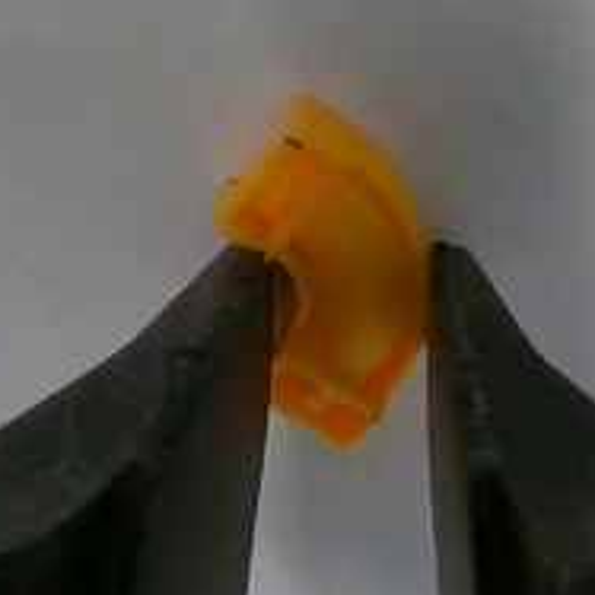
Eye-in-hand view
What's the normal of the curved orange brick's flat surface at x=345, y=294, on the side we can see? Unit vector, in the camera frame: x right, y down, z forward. [0.16, 0.47, -0.87]
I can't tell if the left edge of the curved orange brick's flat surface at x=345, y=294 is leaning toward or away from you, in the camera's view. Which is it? Toward me.
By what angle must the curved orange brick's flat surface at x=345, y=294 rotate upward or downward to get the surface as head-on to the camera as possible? Turn it upward by 29°.
